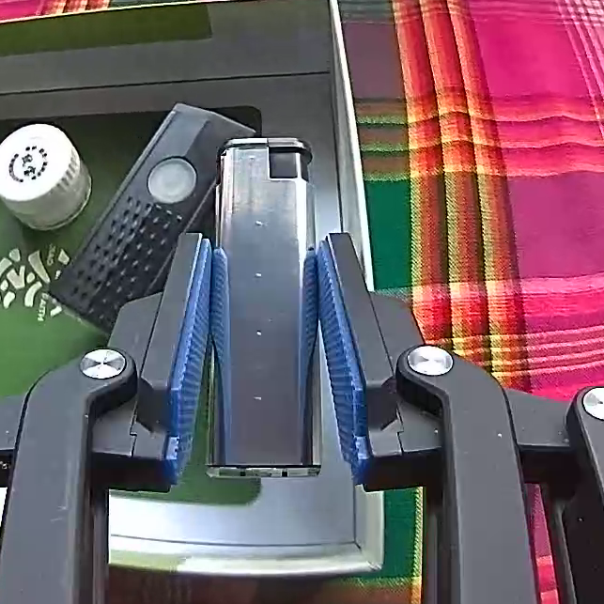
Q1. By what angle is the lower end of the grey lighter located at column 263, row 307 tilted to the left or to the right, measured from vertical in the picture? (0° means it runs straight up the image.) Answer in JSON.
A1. {"direction": "none", "degrees": 0}

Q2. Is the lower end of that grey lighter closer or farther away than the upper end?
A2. closer

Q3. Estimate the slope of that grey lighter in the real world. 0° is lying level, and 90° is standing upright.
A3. 2 degrees

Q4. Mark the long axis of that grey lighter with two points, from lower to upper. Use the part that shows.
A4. column 264, row 474 and column 262, row 138

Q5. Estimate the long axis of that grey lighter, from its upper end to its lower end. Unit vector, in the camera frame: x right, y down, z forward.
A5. [0.04, 0.94, -0.34]

